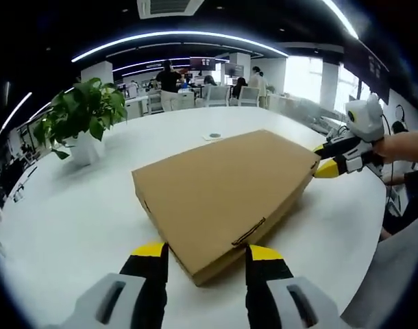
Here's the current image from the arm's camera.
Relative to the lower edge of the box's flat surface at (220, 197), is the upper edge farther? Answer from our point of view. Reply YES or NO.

YES

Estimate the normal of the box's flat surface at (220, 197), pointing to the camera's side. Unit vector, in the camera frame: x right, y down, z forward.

[0.00, -0.82, -0.57]

